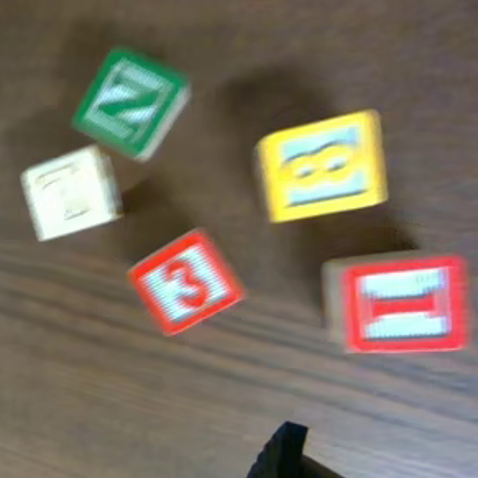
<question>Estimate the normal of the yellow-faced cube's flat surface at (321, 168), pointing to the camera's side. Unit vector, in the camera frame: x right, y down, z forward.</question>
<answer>x=0.06, y=0.09, z=-0.99</answer>
